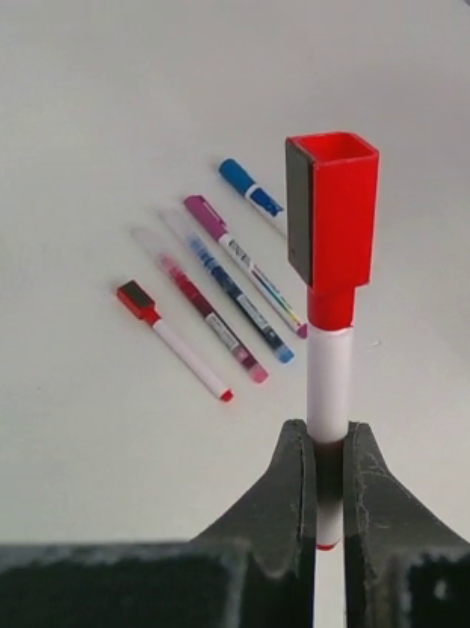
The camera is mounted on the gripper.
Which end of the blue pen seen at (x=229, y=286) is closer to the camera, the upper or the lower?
lower

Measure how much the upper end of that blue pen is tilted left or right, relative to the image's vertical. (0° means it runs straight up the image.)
left by 39 degrees

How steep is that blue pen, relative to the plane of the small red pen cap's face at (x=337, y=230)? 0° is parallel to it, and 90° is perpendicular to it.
56 degrees

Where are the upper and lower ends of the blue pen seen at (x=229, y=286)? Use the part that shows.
(x=164, y=206) and (x=290, y=360)

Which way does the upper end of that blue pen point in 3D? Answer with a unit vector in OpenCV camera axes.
[-0.59, -0.73, 0.35]

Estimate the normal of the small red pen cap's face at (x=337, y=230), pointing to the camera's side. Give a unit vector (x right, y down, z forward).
[0.27, 0.53, -0.80]

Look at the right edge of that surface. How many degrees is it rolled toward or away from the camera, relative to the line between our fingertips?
away by 24 degrees

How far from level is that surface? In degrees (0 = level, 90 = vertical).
63 degrees

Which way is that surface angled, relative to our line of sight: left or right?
right

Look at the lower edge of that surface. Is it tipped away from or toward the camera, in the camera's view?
away

